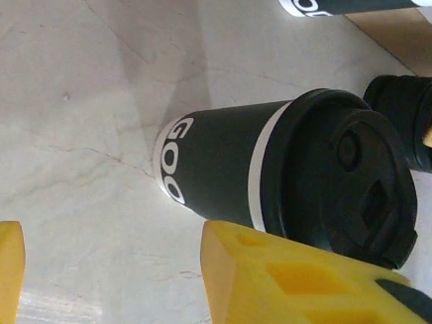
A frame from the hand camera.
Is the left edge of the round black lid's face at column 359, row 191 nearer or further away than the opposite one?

nearer

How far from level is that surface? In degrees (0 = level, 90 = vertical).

3°

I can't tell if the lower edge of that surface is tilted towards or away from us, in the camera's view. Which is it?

away

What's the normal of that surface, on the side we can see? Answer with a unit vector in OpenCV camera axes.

(0.67, 0.08, -0.74)

